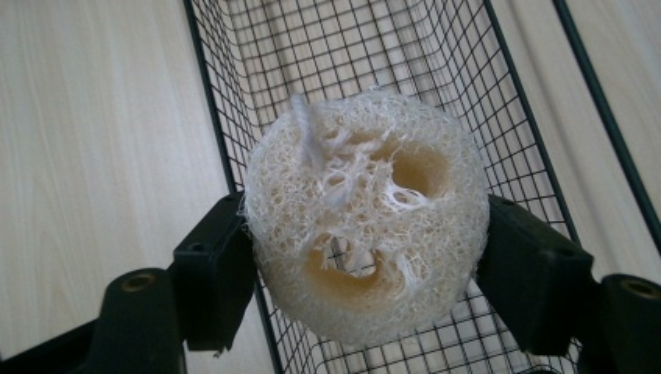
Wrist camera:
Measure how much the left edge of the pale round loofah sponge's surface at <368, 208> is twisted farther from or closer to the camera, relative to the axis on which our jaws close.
0°
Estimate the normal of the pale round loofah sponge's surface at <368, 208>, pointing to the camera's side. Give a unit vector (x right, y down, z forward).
[0.02, -0.04, -1.00]
